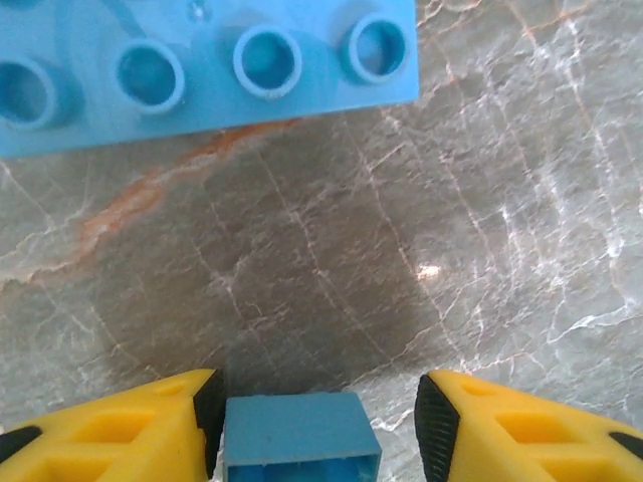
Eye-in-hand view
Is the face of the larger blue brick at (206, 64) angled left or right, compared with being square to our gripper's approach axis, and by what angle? Right by 11 degrees
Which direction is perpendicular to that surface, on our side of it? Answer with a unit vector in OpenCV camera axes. (0.19, 0.31, -0.93)
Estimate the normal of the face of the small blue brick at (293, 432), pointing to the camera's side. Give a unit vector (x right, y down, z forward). (0.11, -0.96, -0.24)
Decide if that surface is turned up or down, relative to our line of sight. Up
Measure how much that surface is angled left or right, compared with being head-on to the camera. Right by 7 degrees
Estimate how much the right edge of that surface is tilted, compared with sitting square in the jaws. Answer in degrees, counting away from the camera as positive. 7
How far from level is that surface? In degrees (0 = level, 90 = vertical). 87 degrees
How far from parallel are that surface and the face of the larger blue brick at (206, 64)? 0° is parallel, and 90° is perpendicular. 87 degrees
